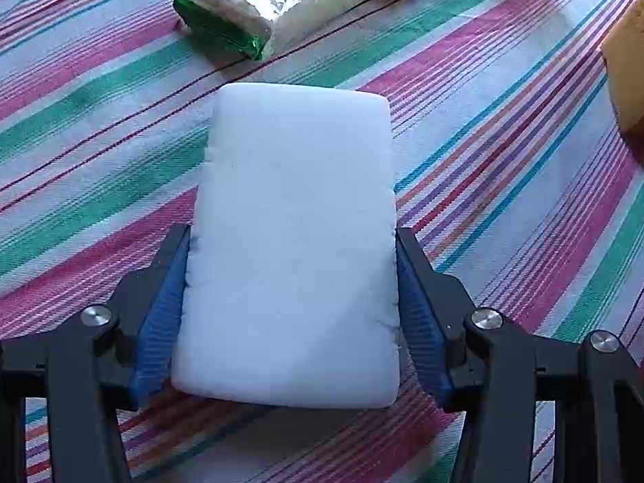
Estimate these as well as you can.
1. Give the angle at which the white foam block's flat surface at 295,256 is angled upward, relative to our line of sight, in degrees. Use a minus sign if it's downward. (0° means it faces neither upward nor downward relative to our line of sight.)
18
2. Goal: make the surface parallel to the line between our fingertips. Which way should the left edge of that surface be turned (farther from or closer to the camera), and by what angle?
turn it 2 degrees farther from the camera
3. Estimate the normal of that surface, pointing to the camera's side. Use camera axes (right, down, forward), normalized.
(0.12, -0.35, -0.93)
